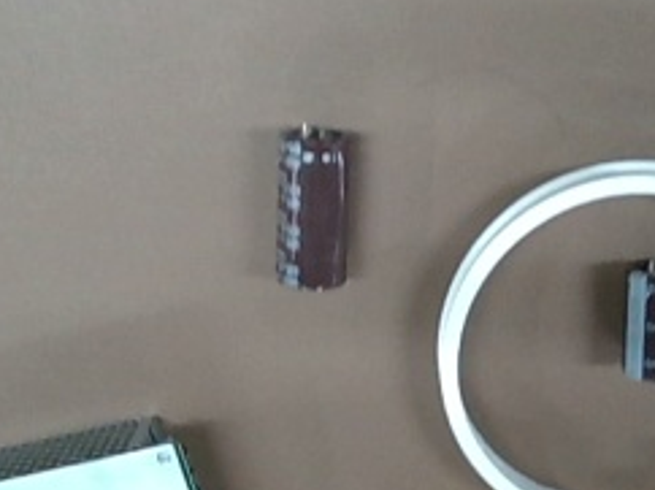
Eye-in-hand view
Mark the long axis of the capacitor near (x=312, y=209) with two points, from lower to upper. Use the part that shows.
(x=310, y=290) and (x=315, y=126)
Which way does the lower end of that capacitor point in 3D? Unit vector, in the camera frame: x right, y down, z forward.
(-0.04, 0.98, 0.21)
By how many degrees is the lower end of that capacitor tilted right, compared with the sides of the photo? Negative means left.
-2
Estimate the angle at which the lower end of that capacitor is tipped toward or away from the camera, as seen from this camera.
away by 10°
